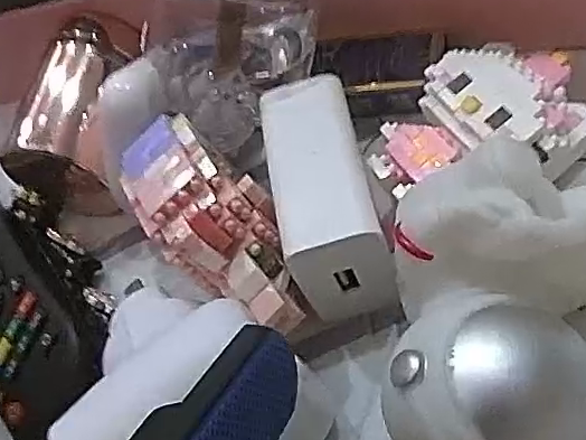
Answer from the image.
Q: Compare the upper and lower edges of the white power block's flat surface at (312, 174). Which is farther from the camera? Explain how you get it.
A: Normal (right, down, forward): x=-0.33, y=-0.48, z=-0.81
Result: upper
